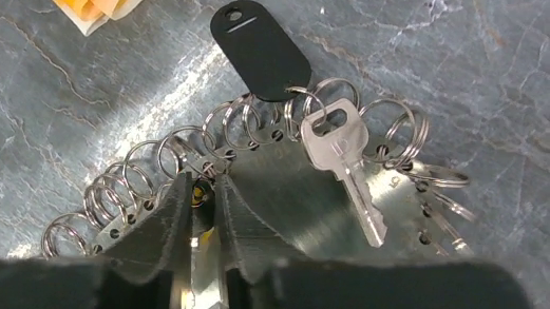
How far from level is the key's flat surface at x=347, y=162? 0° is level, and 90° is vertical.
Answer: 28°
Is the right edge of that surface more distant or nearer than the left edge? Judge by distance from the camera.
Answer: more distant
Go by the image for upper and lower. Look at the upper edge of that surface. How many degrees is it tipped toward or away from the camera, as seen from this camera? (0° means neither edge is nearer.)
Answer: toward the camera by 1°
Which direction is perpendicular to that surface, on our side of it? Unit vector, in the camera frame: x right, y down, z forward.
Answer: (0.40, 0.00, -0.92)
